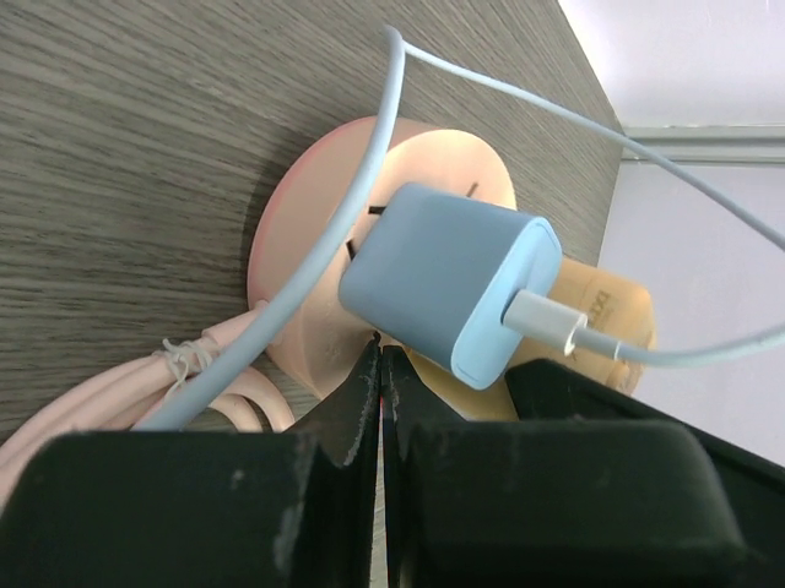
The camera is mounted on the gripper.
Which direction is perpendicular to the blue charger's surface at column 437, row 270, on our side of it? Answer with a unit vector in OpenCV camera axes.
(-0.45, -0.42, -0.79)
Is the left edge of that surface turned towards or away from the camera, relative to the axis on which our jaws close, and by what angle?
away from the camera by 27°
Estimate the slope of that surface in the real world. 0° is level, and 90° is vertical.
88°
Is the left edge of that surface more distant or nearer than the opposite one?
more distant
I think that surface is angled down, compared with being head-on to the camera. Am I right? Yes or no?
no
